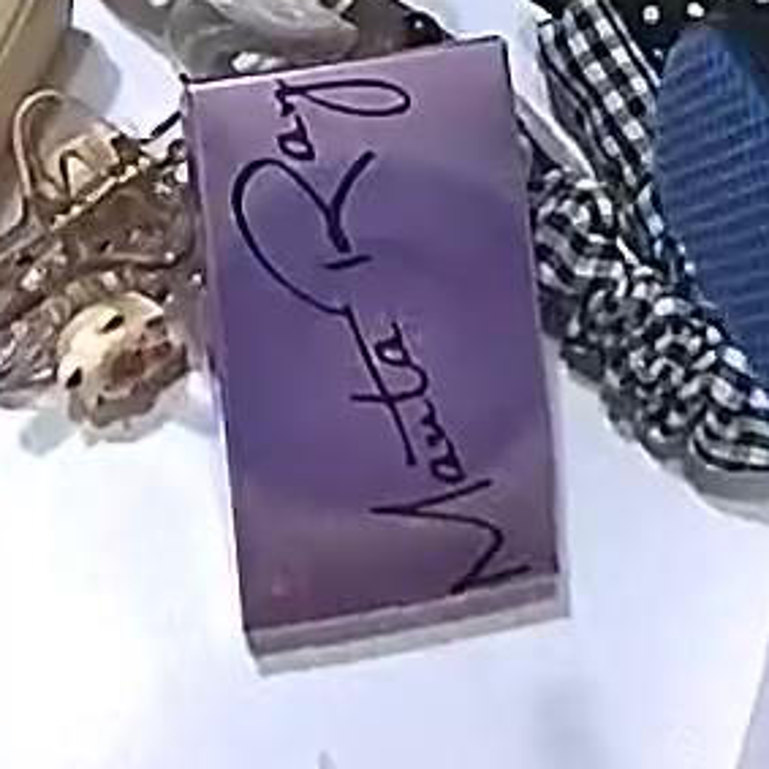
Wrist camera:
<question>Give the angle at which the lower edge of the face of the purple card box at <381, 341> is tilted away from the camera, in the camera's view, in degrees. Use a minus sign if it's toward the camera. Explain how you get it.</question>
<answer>Normal (right, down, forward): x=0.18, y=0.13, z=-0.97
Result: 6</answer>
